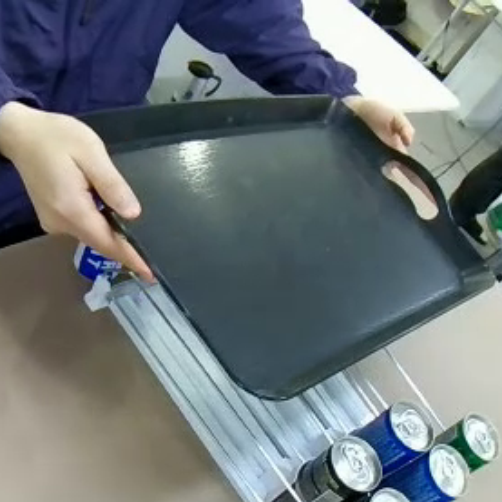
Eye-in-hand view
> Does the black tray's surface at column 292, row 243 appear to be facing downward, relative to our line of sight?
no
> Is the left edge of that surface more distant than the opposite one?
no
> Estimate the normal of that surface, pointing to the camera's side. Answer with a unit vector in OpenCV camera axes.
x=0.45, y=-0.63, z=-0.64
